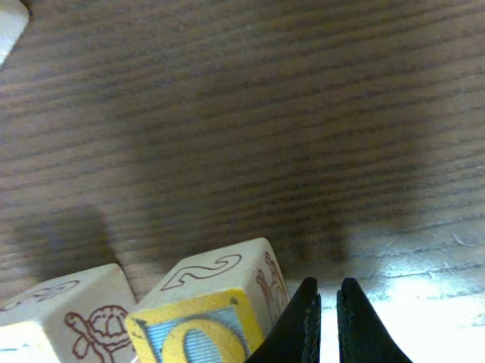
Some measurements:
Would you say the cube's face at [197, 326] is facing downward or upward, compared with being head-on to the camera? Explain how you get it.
Normal (right, down, forward): [-0.25, 0.13, -0.96]
Result: Down
